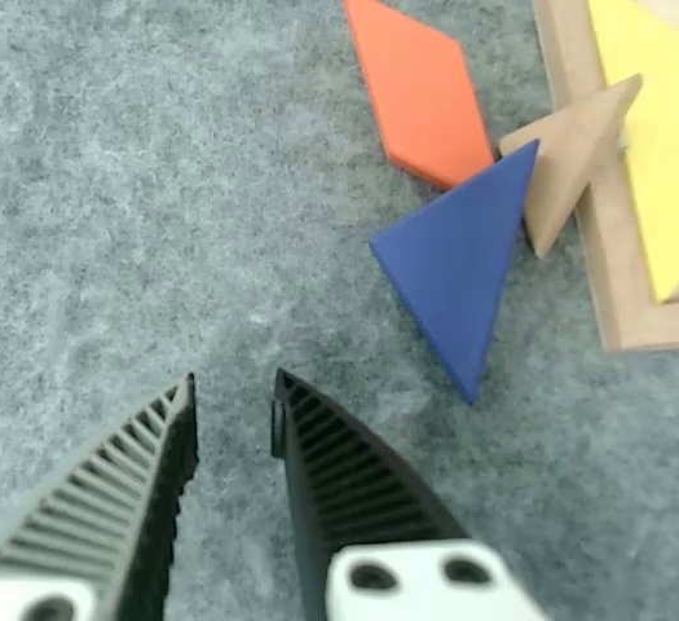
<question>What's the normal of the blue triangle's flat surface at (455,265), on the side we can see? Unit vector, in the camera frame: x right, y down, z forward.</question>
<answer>x=-0.05, y=-0.06, z=-1.00</answer>
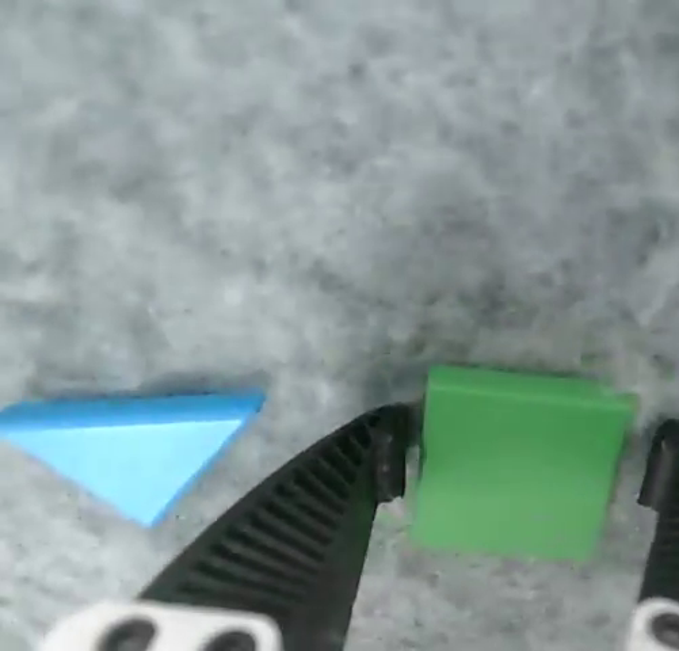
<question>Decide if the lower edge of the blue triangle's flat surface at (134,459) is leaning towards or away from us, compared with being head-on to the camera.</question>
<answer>away</answer>
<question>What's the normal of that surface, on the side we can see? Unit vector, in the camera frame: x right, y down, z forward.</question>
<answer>x=-0.13, y=0.37, z=-0.92</answer>
